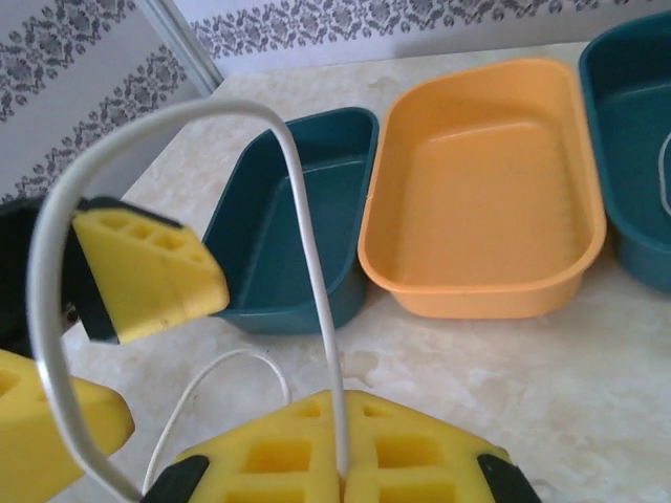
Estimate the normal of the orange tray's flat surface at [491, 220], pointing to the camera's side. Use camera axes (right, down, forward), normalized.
x=-0.39, y=-0.57, z=-0.73
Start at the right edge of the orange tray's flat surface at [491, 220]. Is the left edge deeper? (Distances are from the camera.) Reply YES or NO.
YES
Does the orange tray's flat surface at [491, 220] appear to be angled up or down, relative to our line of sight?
up
